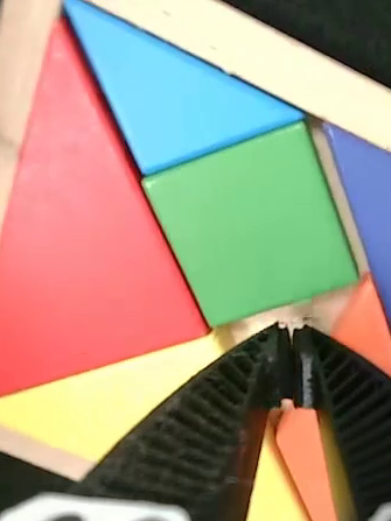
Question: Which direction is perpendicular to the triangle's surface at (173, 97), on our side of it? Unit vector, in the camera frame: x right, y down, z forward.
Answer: (-0.27, 0.33, -0.91)

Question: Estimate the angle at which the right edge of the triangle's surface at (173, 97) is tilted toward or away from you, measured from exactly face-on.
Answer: 18° toward me

